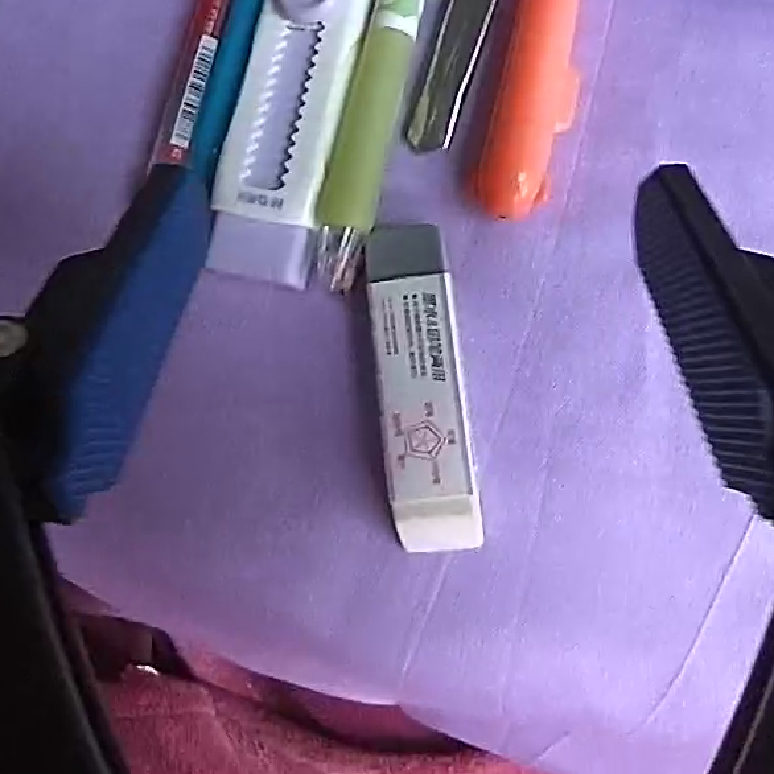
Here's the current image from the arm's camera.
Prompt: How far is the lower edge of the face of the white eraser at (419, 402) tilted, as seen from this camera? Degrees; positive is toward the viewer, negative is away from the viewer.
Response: 0

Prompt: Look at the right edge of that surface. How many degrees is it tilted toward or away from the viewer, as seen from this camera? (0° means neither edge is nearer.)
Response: 7 deg toward the viewer

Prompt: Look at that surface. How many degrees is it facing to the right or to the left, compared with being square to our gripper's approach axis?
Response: 10 deg to the left

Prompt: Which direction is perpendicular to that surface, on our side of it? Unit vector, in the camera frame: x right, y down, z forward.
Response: x=-0.16, y=-0.01, z=-0.99

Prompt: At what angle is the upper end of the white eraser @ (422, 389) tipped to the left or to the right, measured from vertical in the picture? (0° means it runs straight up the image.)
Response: 6 deg to the left

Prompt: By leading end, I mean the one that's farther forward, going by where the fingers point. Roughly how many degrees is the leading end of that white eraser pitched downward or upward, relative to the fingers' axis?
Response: 44 deg upward

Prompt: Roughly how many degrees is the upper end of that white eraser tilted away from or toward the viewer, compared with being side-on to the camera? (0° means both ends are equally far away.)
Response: 1 deg away from the viewer

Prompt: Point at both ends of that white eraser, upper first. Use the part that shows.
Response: (406, 224) and (439, 552)

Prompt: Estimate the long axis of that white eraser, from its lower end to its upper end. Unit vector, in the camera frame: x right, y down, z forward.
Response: x=-0.08, y=-1.00, z=0.03

